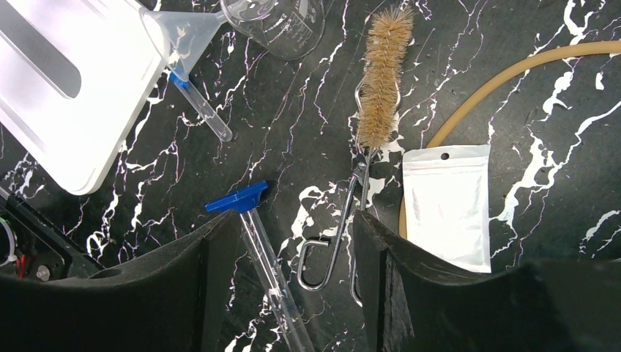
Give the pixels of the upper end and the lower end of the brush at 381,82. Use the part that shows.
392,5 and 372,150
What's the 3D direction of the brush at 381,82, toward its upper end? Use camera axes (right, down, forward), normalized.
[0.08, -0.95, -0.30]
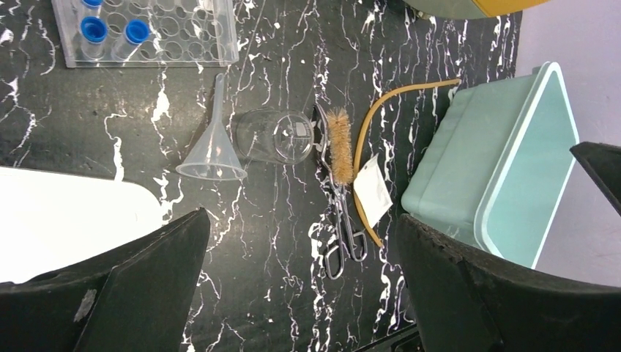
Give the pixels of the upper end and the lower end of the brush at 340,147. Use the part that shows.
336,108 and 344,185
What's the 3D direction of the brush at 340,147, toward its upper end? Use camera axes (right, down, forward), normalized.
[-0.13, -0.91, -0.38]
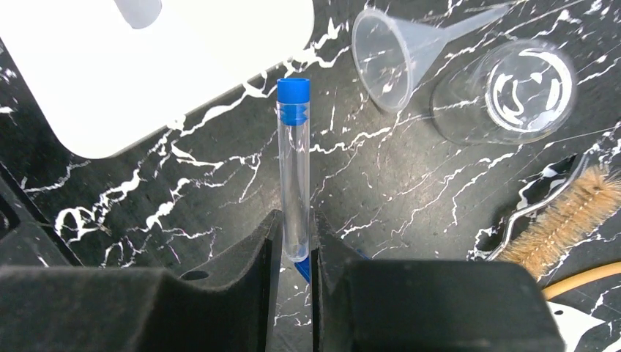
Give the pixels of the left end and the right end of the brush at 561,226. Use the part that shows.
514,271 and 615,174
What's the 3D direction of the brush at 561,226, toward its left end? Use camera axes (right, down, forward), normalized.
[-0.54, 0.79, 0.30]
